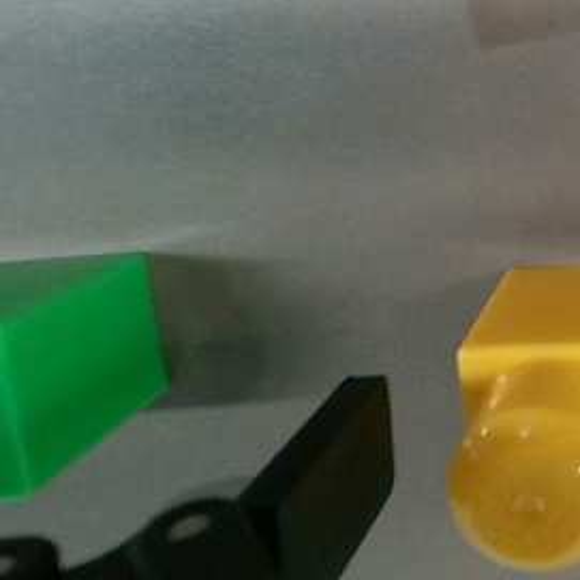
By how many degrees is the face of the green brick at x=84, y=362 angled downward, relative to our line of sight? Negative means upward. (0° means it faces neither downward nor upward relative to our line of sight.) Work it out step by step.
Normal (right, down, forward): [0.89, -0.07, -0.45]
Result: -4

